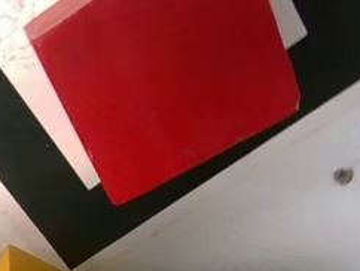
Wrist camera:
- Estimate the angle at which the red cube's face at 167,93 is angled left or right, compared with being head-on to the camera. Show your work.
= Normal (right, down, forward): (0.25, 0.23, -0.94)
Result: right by 14°
